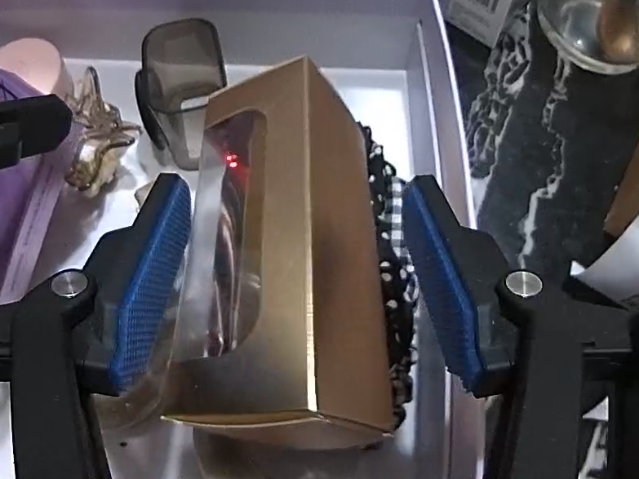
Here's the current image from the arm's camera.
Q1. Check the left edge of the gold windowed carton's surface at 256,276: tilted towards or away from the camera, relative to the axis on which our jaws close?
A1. Away

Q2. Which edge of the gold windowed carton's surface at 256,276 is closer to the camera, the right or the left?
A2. Right

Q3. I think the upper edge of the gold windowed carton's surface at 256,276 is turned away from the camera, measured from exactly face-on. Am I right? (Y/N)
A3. Y

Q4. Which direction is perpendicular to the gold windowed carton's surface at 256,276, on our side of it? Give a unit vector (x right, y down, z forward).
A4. (-0.40, -0.42, -0.81)

